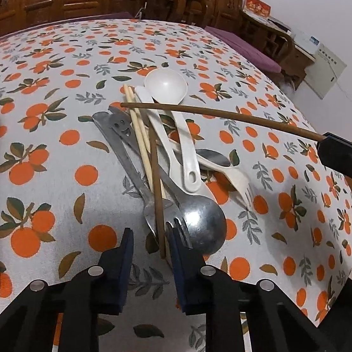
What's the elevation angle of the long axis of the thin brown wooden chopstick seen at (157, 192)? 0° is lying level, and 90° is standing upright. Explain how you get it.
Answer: Ends: upper (151, 125); lower (163, 258)
Axis, lower to upper (right, down, forward): [-0.12, -0.89, 0.44]
Up: [0.28, -0.52, -0.81]
Result: 4°.
